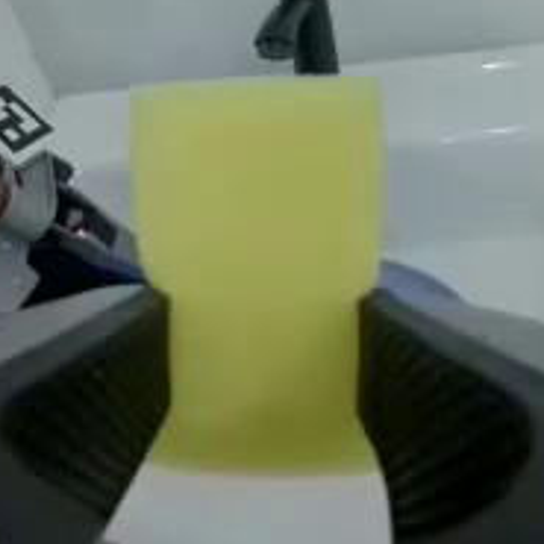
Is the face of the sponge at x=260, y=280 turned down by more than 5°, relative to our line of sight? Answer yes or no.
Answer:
Yes.
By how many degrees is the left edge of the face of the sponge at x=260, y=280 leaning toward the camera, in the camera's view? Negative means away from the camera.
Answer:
-4
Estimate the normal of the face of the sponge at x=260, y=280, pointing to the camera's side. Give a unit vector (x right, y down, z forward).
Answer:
x=-0.04, y=0.34, z=-0.94
